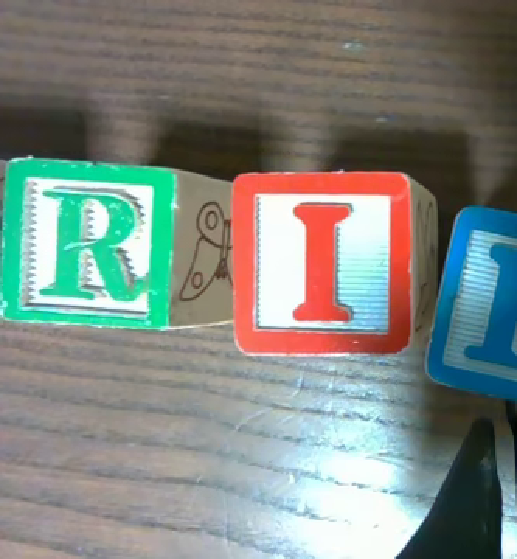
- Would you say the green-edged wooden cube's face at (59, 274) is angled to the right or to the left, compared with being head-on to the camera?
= To the left.
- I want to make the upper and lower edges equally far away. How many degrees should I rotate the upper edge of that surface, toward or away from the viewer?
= Turn it 2° away from the viewer.
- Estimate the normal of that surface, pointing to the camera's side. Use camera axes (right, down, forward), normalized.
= [-0.45, 0.04, -0.89]
